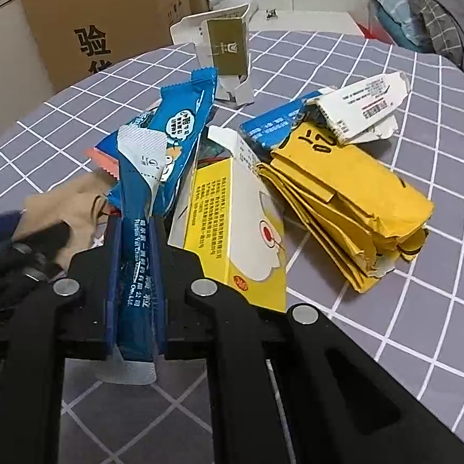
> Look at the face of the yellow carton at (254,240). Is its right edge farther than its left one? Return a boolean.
True
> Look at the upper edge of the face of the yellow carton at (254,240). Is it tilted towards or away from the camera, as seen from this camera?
Away.
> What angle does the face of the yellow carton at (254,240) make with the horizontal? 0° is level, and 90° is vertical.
51°.
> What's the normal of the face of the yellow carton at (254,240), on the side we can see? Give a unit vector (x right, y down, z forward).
(0.76, -0.39, -0.52)
